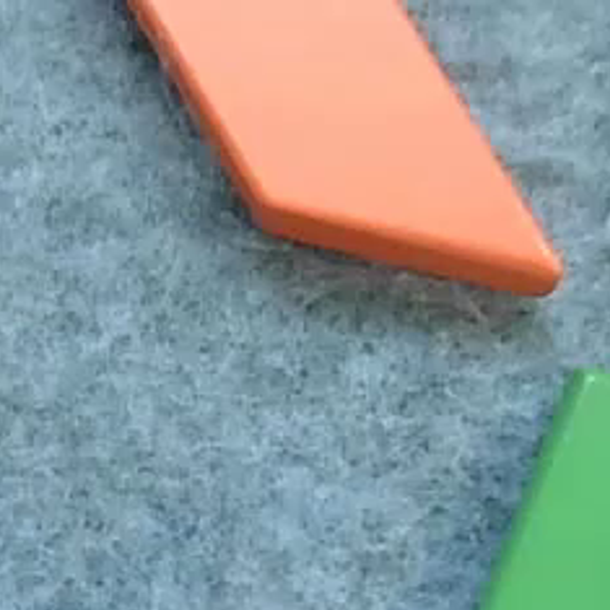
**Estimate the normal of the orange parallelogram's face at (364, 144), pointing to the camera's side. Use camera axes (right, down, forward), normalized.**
x=0.01, y=-0.34, z=-0.94

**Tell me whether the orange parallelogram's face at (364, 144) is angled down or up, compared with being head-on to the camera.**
Up

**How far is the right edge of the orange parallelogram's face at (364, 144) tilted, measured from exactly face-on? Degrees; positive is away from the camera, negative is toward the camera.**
3

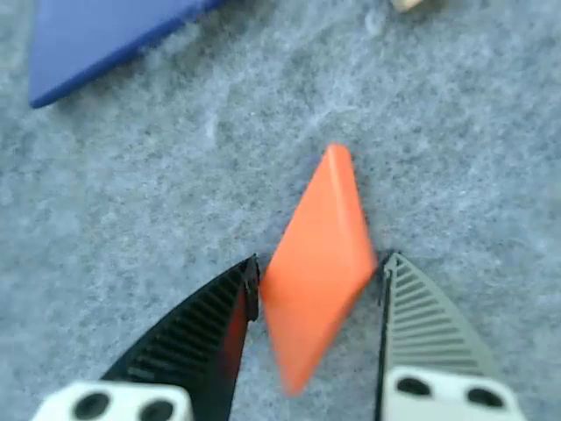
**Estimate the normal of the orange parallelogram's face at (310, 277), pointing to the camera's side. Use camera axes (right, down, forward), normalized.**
x=-0.61, y=0.11, z=-0.78

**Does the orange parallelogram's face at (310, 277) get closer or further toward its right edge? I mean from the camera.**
Closer

